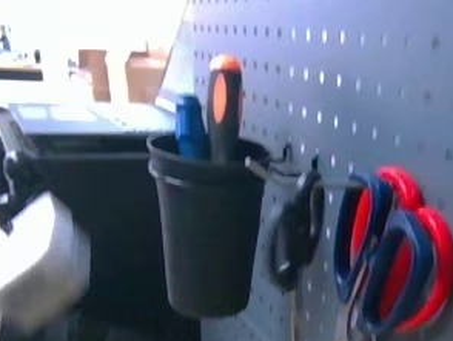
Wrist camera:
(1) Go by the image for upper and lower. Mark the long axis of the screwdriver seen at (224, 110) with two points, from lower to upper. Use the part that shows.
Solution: (224, 163) and (225, 54)
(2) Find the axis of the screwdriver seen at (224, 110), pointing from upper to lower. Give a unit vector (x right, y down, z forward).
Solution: [-0.04, 0.98, -0.19]
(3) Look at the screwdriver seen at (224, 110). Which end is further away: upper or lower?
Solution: The upper end
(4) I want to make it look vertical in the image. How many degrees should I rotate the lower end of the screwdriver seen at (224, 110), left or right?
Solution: Turn it 1° right
